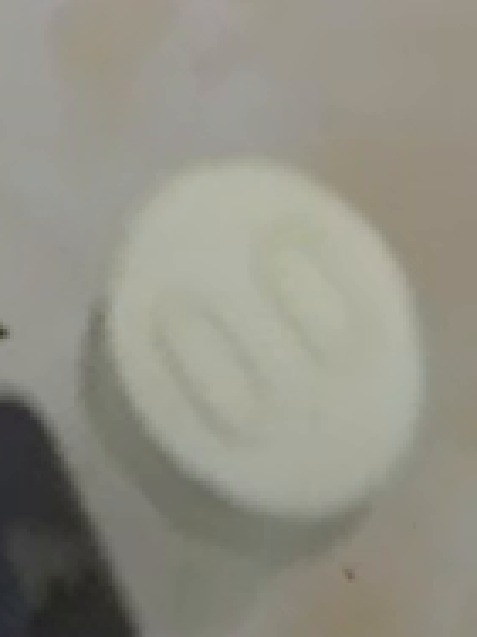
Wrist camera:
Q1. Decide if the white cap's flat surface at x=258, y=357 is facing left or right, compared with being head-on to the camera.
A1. right

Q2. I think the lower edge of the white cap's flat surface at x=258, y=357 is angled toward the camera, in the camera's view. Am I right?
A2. yes

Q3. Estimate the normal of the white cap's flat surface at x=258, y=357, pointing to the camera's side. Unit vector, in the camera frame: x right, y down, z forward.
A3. x=0.25, y=-0.31, z=-0.92

